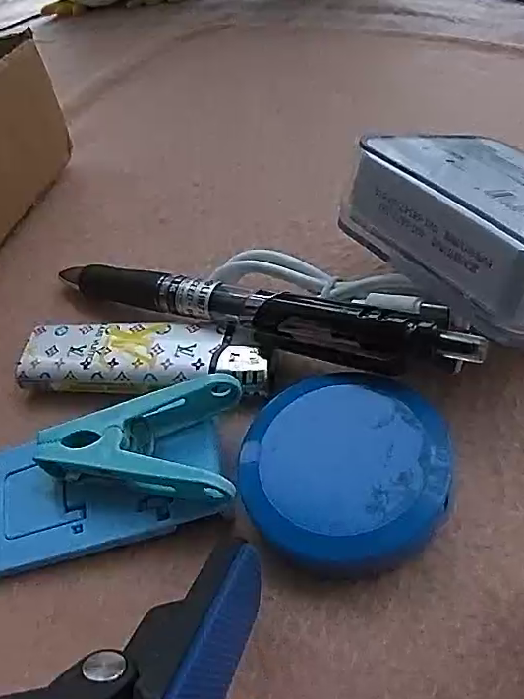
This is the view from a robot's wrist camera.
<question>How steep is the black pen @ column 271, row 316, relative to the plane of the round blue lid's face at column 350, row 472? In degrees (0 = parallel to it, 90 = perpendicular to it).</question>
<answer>9 degrees</answer>
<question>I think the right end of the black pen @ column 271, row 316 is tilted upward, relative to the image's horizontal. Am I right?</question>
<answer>no</answer>
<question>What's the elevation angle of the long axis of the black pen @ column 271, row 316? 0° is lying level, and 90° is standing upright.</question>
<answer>7 degrees</answer>
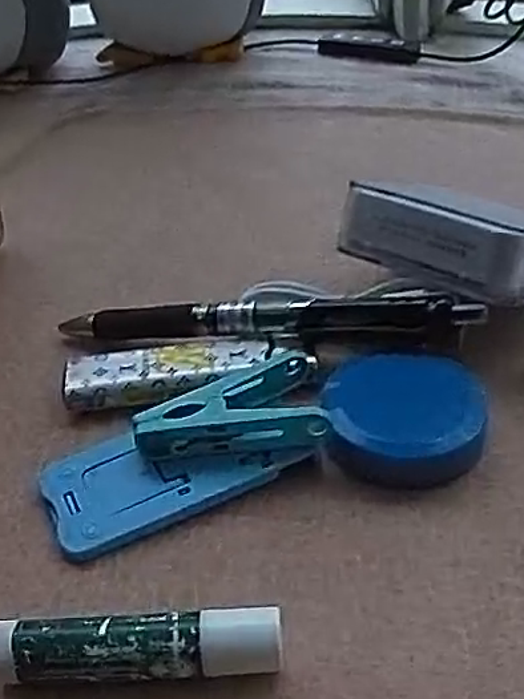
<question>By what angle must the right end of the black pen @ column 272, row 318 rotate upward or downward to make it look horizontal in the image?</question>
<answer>turn it 2 degrees downward</answer>
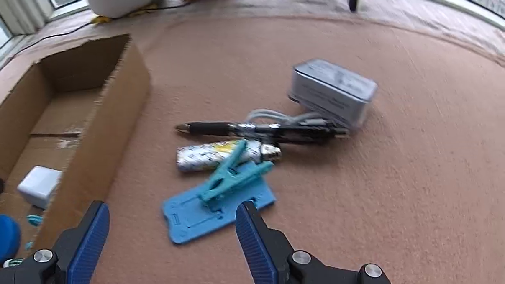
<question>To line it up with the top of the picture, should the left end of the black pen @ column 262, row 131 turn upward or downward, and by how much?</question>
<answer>turn it 3 degrees downward</answer>
